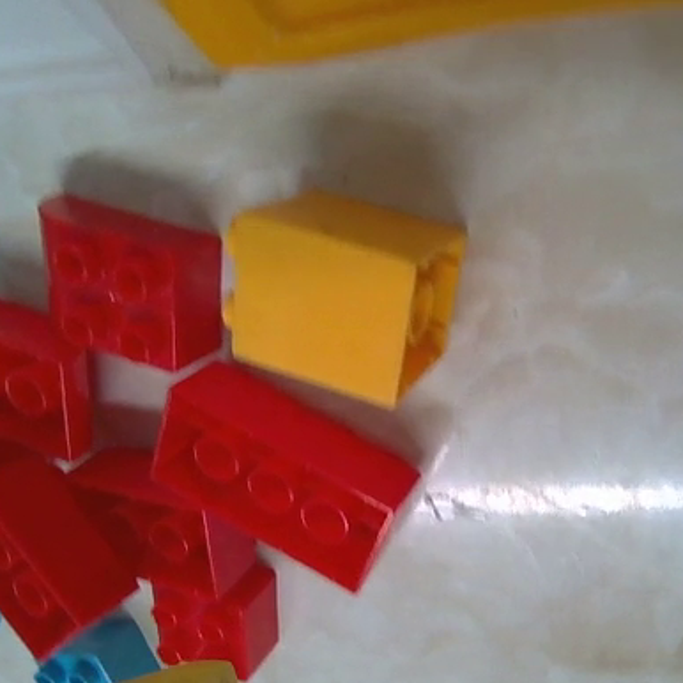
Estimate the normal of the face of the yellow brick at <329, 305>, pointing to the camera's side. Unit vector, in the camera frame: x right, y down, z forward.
x=-0.45, y=0.31, z=-0.84
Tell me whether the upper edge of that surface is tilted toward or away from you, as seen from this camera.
toward
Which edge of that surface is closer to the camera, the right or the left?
right
